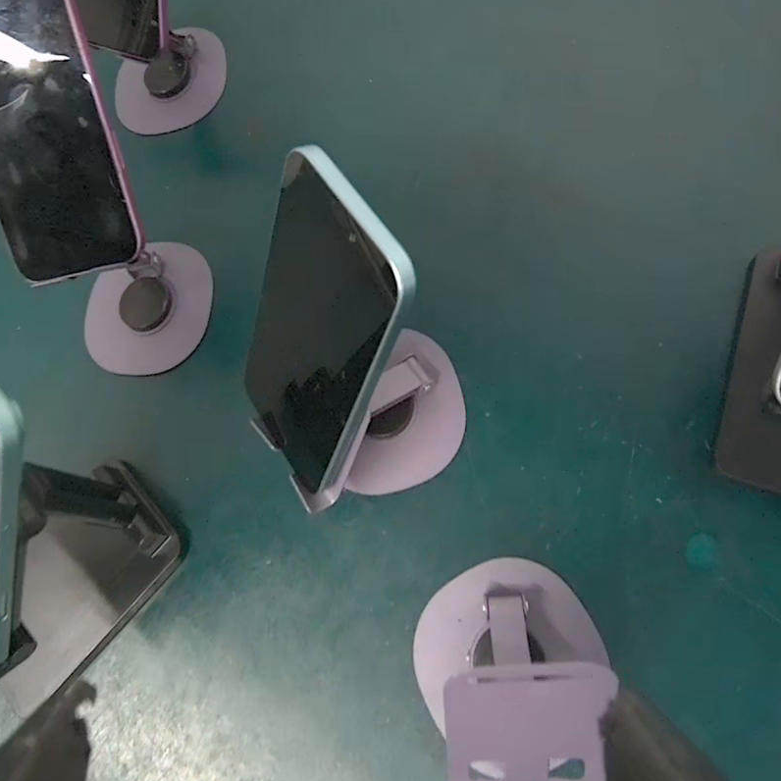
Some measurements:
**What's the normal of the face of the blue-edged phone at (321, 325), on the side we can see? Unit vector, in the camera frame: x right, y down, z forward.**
(-0.76, 0.34, -0.55)

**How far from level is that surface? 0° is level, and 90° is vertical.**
58°

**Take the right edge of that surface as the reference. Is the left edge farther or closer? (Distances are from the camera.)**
farther

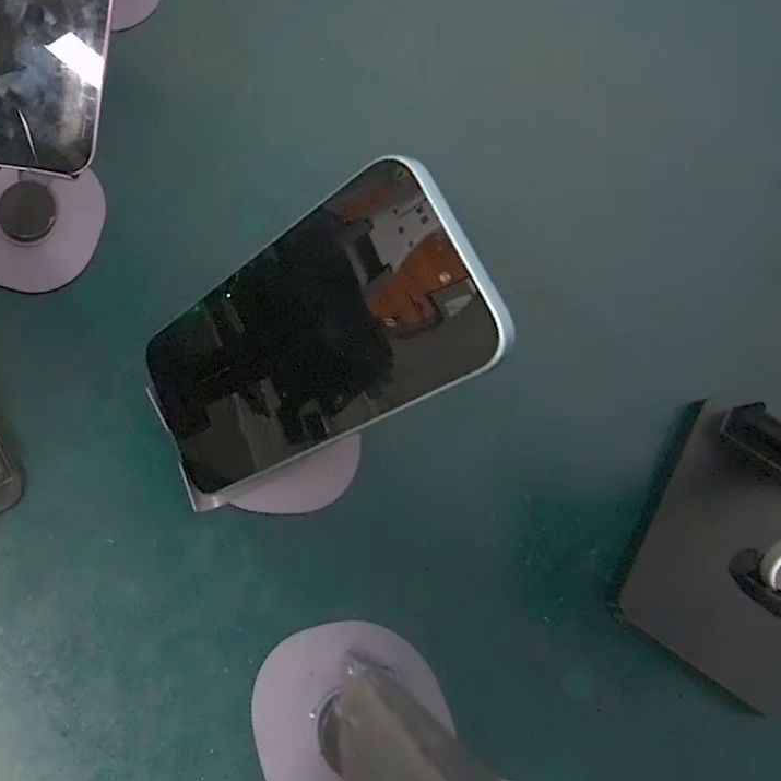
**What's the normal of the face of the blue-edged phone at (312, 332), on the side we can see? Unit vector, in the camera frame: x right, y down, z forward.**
(-0.50, 0.14, -0.85)

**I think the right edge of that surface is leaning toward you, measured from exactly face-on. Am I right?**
yes

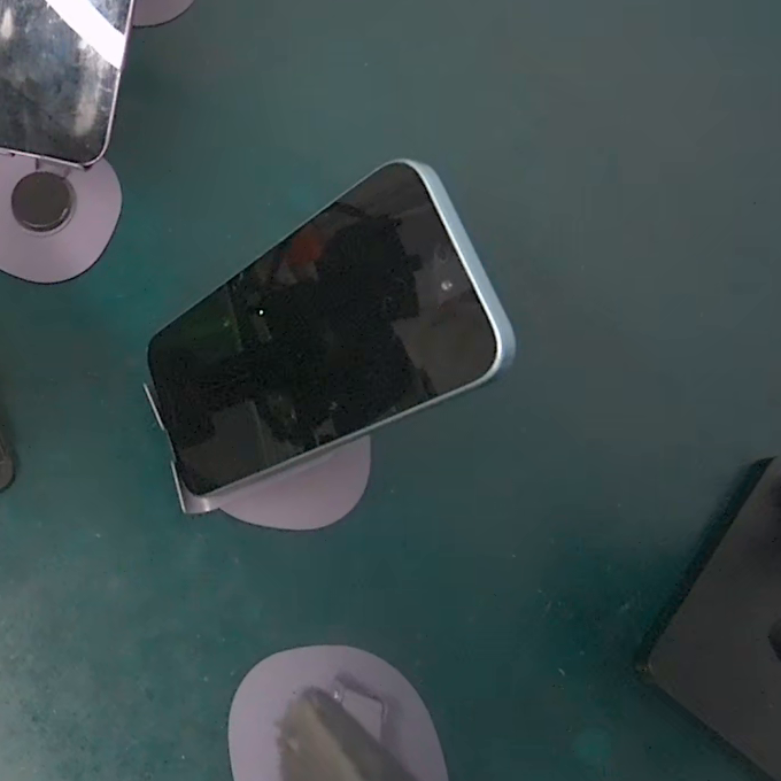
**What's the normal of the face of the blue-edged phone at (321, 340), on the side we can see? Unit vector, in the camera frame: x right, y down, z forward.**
(-0.56, 0.06, -0.82)

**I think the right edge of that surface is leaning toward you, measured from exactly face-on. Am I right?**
yes

